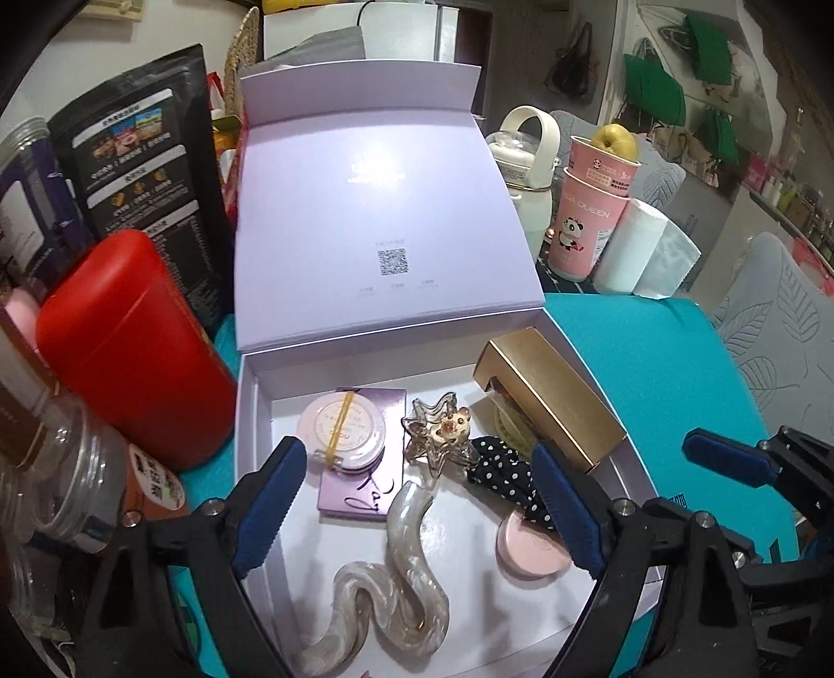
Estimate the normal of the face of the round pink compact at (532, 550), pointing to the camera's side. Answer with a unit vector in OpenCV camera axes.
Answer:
x=0.02, y=-0.64, z=-0.77
